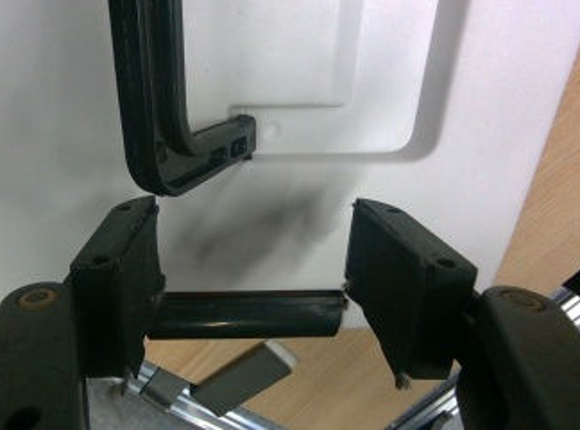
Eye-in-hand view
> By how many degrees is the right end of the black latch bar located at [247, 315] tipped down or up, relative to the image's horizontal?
0°.
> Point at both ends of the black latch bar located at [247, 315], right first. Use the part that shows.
[349, 315] and [148, 315]
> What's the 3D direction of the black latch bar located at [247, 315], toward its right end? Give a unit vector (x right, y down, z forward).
x=0.99, y=0.00, z=0.16
